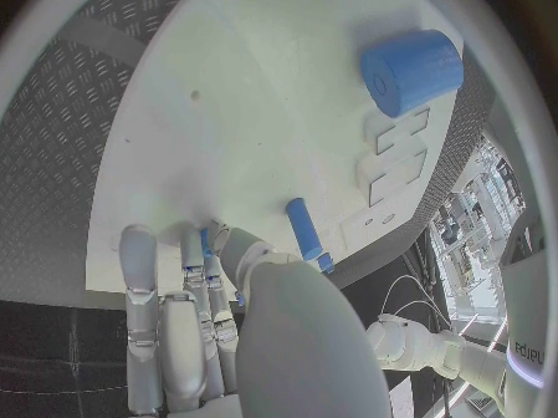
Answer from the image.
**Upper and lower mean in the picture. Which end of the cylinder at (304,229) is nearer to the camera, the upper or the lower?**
The lower end

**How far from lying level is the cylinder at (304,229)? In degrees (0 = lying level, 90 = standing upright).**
88 degrees

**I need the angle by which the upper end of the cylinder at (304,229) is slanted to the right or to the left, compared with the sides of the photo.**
To the left by 21 degrees

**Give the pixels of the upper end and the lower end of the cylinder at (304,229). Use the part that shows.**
(292,200) and (315,258)

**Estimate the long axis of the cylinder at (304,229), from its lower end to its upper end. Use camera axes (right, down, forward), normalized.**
x=-0.33, y=-0.73, z=0.60

